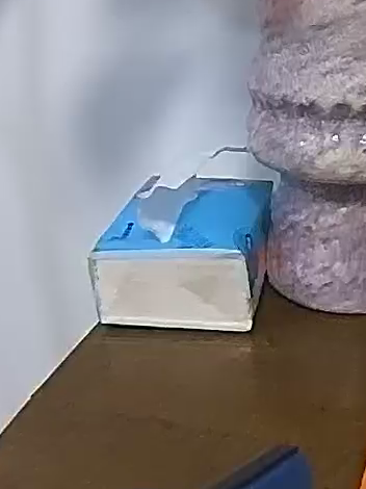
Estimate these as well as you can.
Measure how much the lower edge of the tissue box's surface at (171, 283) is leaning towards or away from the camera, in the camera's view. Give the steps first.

Normal (right, down, forward): x=-0.23, y=0.38, z=-0.90
Result: 26° away

